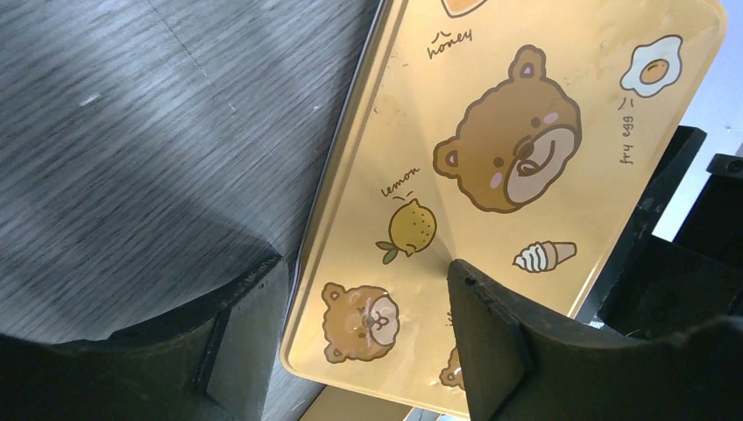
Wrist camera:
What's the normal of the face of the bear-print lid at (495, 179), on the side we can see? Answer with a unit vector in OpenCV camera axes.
x=0.12, y=0.35, z=-0.93

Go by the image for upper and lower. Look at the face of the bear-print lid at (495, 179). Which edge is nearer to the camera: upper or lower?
upper

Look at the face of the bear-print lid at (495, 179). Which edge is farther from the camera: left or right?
right

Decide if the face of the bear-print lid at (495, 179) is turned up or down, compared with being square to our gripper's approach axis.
up

